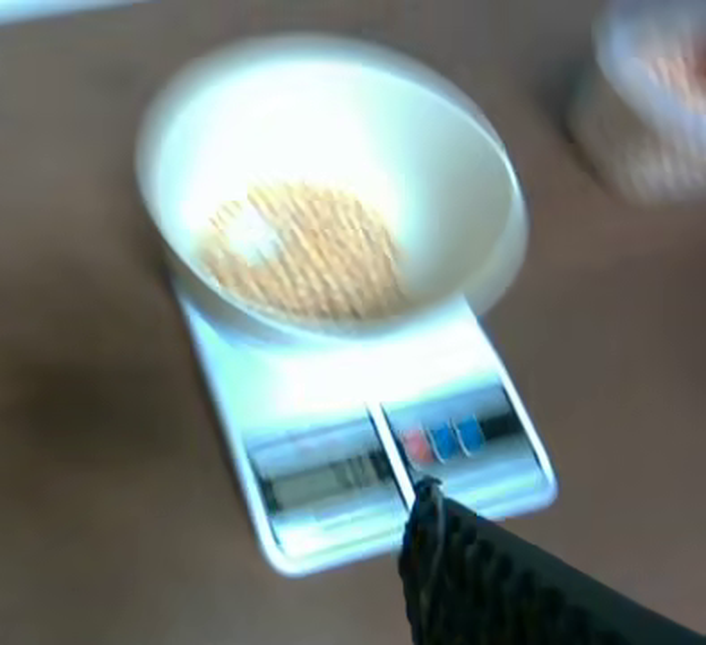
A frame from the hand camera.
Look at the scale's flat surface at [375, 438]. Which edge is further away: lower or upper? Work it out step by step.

Normal (right, down, forward): [0.33, -0.39, -0.86]
Result: Upper

